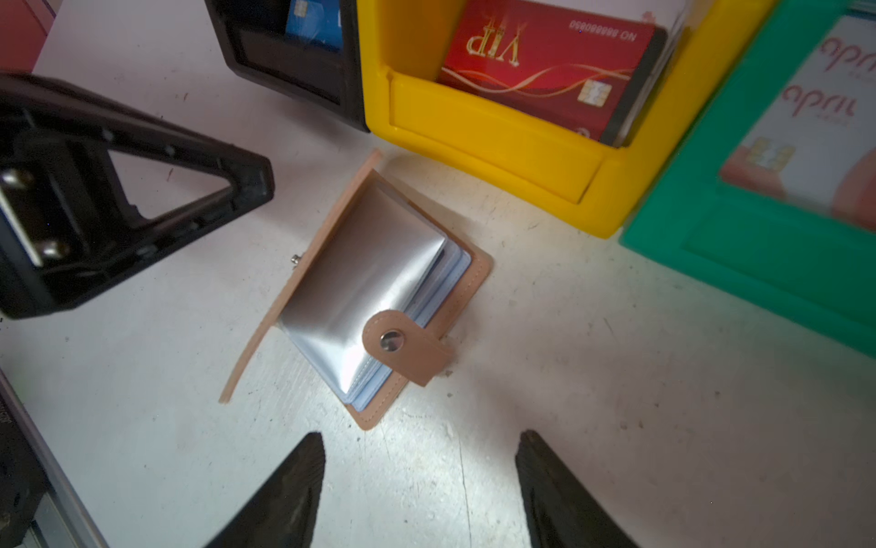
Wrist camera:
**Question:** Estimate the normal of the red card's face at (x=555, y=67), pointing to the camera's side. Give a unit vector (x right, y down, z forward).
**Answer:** x=-0.37, y=0.05, z=-0.93

